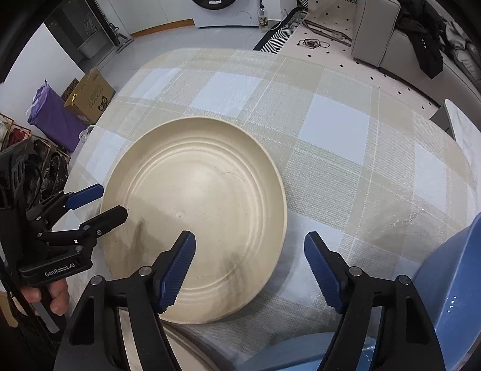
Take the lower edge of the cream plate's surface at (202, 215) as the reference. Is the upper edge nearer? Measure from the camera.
No
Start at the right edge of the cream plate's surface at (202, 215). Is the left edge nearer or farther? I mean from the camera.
Farther
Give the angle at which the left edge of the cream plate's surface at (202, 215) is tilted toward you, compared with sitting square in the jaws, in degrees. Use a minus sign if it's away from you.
-6
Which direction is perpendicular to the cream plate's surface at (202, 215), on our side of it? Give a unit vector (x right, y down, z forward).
x=-0.14, y=-0.32, z=-0.94
